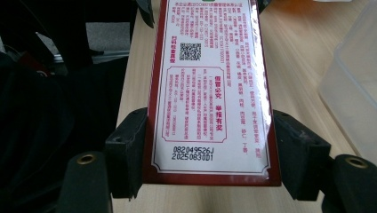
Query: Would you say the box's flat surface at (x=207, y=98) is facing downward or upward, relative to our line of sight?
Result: Upward.
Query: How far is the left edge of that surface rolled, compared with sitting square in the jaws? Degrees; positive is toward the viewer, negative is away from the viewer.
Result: -1
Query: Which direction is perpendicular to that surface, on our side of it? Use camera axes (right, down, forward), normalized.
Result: (0.00, -0.39, -0.92)
